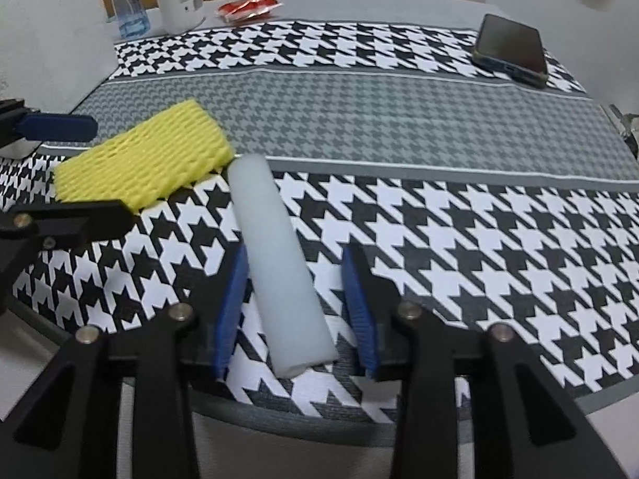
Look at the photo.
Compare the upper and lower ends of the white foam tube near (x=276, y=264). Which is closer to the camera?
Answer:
lower
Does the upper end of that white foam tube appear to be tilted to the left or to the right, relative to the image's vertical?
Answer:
left
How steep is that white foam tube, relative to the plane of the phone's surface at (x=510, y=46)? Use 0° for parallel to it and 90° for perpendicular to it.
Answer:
0 deg
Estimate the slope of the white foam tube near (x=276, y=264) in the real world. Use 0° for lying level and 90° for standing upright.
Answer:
0 deg
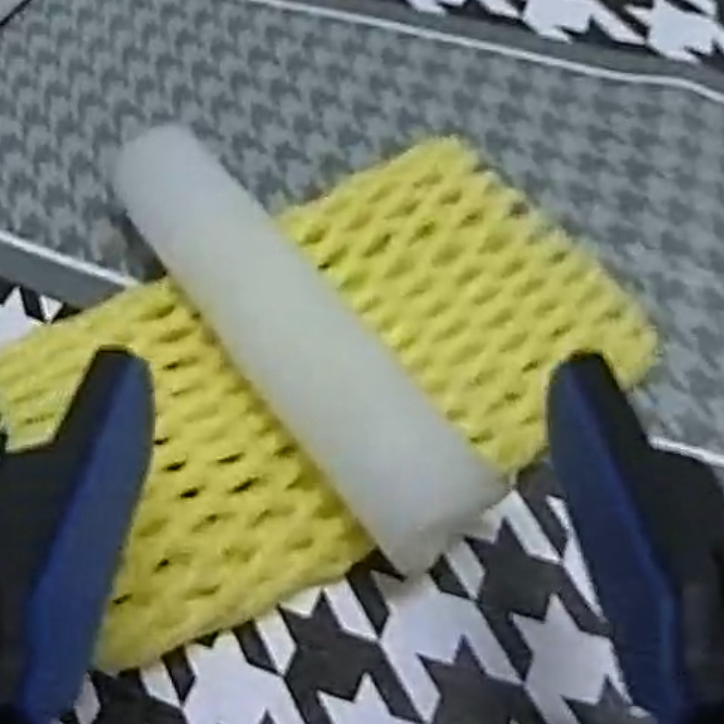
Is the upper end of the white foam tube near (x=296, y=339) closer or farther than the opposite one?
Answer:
farther
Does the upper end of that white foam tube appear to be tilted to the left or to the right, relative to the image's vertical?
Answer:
left
